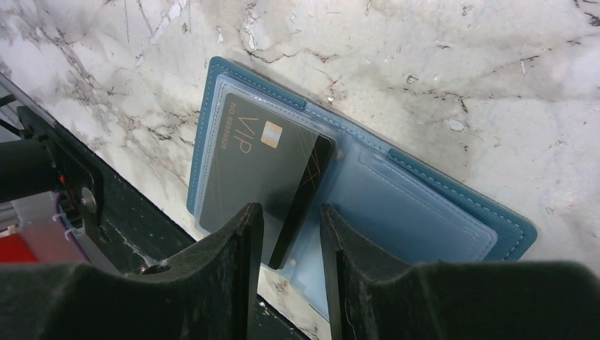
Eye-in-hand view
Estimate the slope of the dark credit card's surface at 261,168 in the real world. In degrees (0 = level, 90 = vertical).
3 deg
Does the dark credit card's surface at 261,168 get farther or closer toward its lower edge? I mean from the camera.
farther
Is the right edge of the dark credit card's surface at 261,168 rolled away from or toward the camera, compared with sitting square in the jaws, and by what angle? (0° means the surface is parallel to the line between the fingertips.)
toward the camera by 32 deg
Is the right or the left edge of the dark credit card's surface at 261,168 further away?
the left edge
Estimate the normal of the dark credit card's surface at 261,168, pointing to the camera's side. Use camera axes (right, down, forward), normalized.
x=-0.54, y=0.26, z=-0.80
